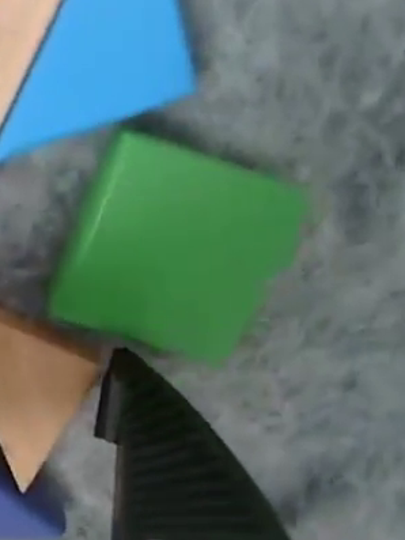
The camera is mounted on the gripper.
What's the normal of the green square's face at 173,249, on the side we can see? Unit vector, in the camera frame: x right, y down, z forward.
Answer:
x=0.27, y=0.36, z=-0.89
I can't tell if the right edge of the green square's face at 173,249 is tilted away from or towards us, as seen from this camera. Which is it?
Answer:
Away from us
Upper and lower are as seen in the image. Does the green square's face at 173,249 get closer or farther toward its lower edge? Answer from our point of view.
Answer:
Farther
